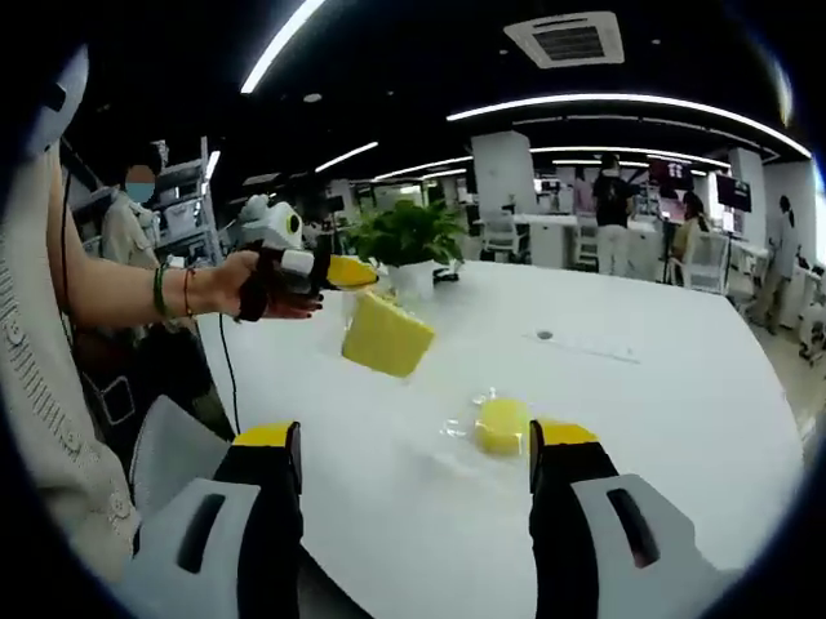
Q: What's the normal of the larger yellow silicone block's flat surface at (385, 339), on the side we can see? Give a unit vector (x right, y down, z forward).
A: x=0.20, y=0.32, z=-0.92
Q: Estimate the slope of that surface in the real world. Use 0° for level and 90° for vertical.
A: 89°.
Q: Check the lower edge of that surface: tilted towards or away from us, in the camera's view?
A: Away.
